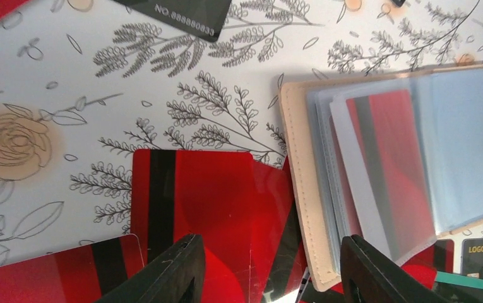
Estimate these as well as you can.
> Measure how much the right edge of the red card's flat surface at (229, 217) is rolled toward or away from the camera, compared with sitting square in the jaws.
away from the camera by 18 deg
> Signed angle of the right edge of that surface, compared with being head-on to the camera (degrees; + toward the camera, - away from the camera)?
-9
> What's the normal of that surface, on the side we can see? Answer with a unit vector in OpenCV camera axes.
(0.19, -0.01, -0.98)
